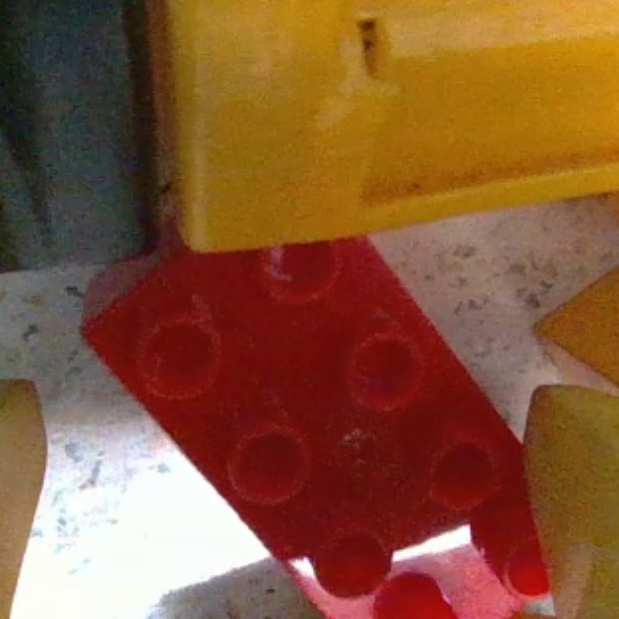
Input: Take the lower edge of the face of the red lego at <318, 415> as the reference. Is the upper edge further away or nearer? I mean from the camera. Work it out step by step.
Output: Normal (right, down, forward): x=0.24, y=0.35, z=-0.91
Result: nearer
